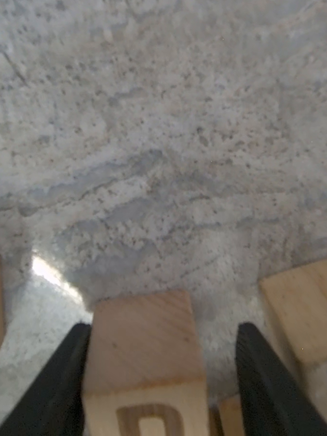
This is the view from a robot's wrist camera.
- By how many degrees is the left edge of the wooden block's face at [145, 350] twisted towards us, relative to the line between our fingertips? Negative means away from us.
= -2
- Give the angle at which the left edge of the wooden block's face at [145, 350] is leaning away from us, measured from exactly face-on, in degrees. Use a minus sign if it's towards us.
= 5
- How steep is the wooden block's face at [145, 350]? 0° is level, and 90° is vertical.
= 90 degrees.
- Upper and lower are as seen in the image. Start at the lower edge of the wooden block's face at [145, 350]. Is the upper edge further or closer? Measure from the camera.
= Further.
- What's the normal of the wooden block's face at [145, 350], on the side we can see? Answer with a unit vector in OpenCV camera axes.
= (-0.04, -0.89, -0.46)
